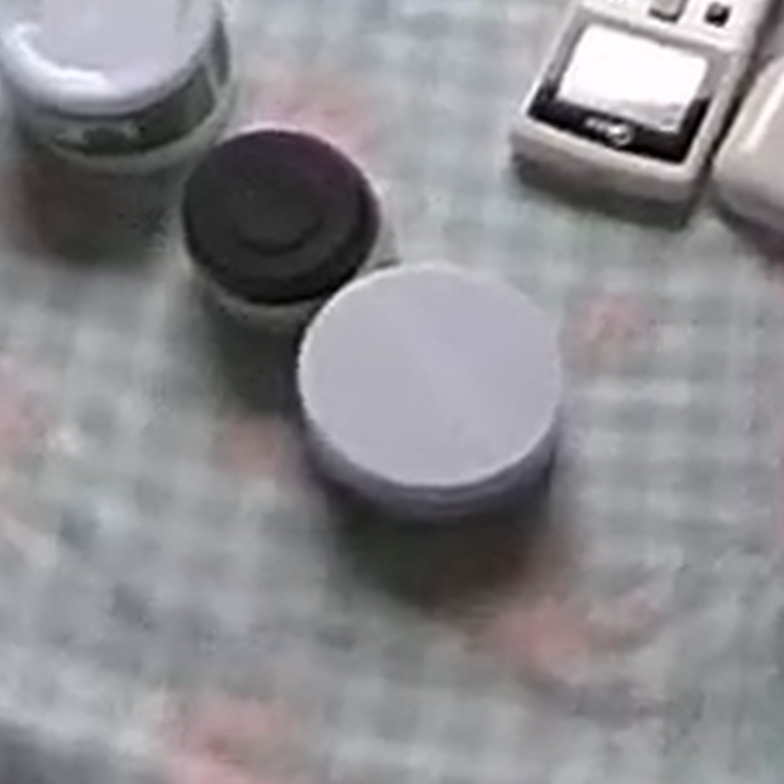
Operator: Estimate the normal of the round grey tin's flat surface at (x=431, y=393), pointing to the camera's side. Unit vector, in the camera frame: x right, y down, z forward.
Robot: (0.00, -0.34, -0.94)
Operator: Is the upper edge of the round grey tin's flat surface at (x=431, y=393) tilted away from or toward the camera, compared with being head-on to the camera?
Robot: Away.
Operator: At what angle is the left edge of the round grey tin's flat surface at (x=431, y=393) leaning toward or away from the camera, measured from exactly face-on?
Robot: 1 degree toward.
